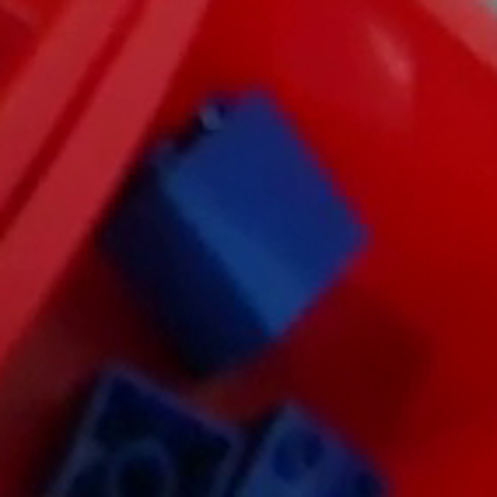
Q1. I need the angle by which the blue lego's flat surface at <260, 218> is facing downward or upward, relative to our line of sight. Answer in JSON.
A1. {"direction": "up", "degrees": 19}

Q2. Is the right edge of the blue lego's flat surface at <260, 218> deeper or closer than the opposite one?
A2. Deeper.

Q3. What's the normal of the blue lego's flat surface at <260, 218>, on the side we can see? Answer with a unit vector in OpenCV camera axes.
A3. [0.47, -0.27, -0.84]

